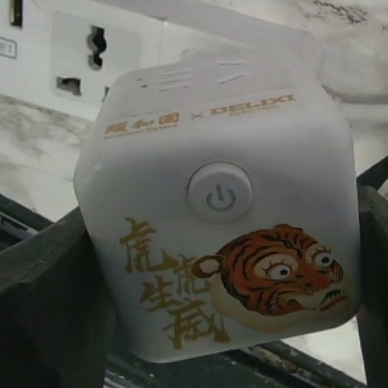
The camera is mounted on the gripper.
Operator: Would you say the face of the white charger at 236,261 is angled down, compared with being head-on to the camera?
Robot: Yes
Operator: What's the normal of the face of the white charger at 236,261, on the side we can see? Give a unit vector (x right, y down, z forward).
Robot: x=-0.04, y=0.48, z=-0.87
